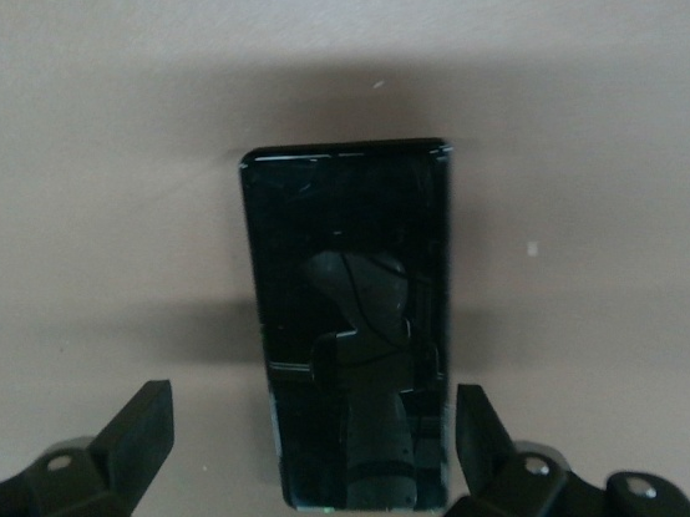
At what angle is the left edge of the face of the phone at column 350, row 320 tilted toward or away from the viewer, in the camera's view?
away from the viewer by 4°
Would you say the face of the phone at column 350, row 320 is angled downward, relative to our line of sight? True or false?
true
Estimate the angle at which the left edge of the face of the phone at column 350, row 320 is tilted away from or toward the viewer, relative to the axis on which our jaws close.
away from the viewer by 4°
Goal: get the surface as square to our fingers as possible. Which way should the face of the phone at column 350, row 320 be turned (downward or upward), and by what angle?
turn it upward by 12°
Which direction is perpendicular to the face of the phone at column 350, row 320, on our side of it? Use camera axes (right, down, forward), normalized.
(-0.07, 0.39, -0.92)
